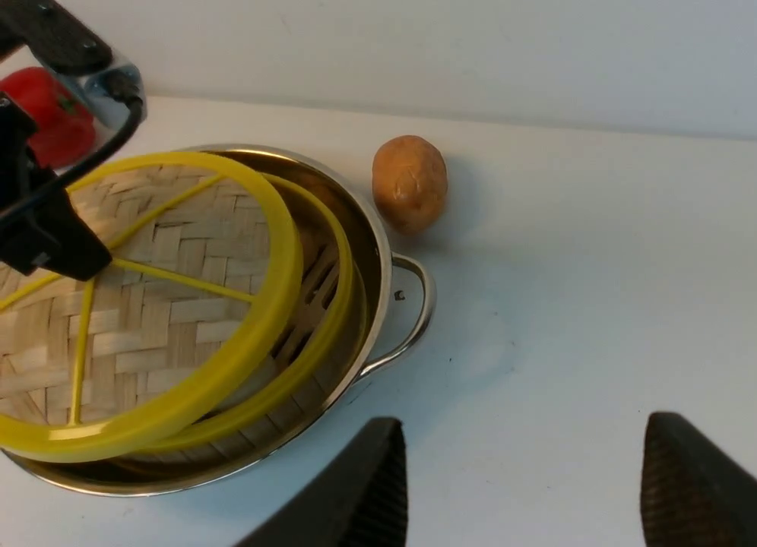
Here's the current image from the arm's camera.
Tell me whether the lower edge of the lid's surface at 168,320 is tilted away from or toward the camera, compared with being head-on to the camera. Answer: Toward
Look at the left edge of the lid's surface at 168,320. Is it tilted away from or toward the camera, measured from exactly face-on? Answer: Away
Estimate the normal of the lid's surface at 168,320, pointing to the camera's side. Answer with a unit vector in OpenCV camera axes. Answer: (-0.21, -0.55, -0.81)
